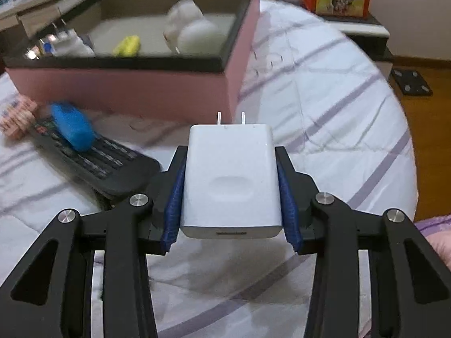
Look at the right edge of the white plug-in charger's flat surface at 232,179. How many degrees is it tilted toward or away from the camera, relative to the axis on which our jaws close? 2 degrees toward
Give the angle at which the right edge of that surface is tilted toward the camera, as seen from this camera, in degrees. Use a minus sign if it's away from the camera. 1
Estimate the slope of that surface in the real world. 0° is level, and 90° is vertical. 6 degrees
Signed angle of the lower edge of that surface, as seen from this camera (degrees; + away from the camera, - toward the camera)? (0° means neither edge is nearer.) -27
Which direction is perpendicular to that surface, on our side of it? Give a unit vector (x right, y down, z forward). [-0.04, -0.49, -0.87]
